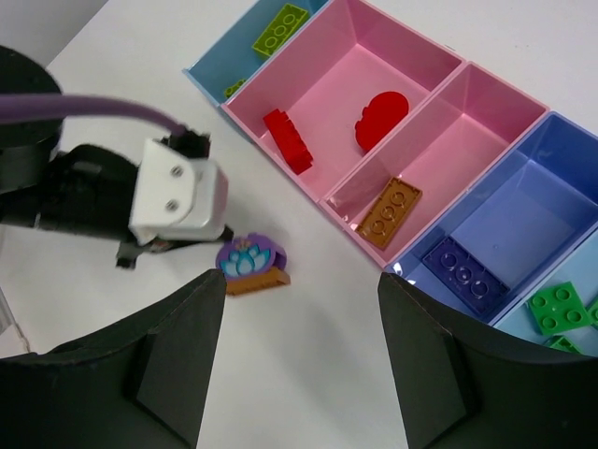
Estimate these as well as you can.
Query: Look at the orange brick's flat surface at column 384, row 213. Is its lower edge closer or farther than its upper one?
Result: closer
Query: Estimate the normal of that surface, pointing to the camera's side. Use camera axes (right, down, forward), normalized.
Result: (-0.33, -0.28, -0.90)
